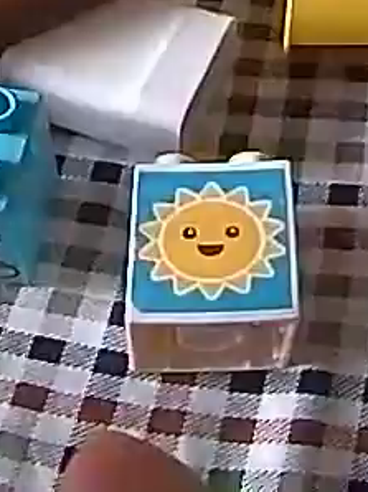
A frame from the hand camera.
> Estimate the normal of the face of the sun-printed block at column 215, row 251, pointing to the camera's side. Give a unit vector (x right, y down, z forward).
[-0.01, -0.45, -0.89]
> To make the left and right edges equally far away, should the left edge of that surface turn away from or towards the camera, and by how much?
turn it 1° away from the camera
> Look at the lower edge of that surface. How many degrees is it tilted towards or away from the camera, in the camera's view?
26° towards the camera
